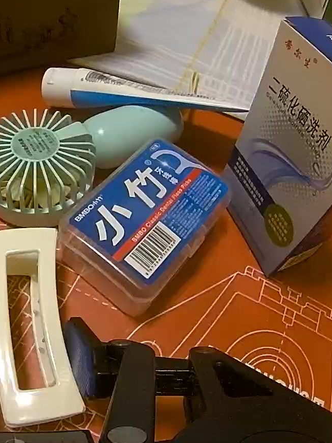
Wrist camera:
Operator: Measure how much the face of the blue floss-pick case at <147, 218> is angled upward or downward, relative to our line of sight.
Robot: Upward by 32 degrees
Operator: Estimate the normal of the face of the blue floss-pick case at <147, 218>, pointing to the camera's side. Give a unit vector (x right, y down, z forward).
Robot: [0.25, -0.52, -0.82]
